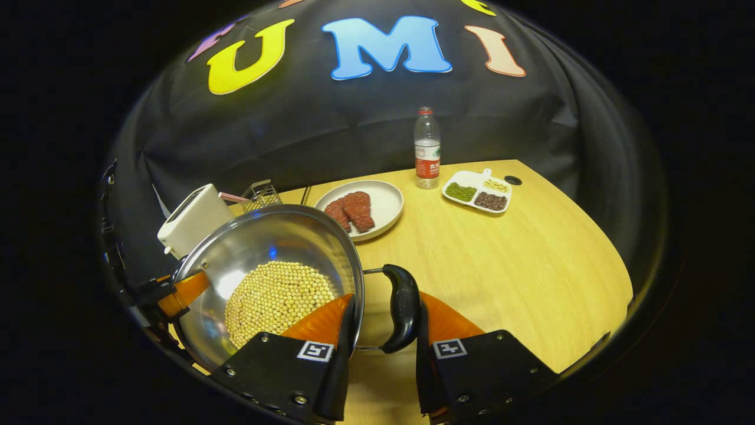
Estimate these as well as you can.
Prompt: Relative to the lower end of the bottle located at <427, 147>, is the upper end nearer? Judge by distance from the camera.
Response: yep

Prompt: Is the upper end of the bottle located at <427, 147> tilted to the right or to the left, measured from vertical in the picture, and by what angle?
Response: 2° left

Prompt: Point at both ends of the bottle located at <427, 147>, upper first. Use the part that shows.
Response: <424, 106> and <427, 188>

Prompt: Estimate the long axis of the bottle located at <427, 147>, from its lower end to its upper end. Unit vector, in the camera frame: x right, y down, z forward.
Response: (-0.10, -0.86, -0.50)

